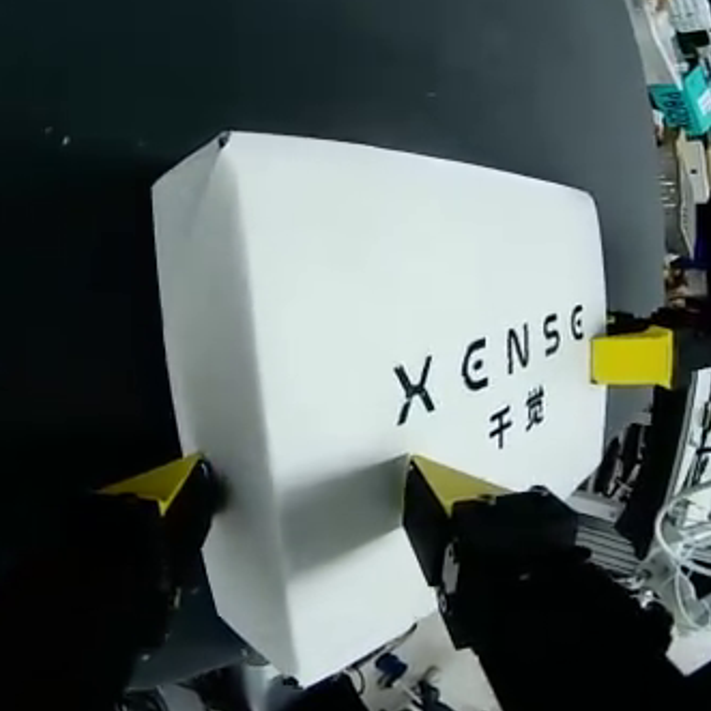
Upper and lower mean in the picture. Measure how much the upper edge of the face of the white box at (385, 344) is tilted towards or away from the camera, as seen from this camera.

Towards by 6 degrees

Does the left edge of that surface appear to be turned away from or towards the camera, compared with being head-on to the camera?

Towards

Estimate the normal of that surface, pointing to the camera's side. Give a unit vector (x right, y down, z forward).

[0.63, 0.10, -0.77]

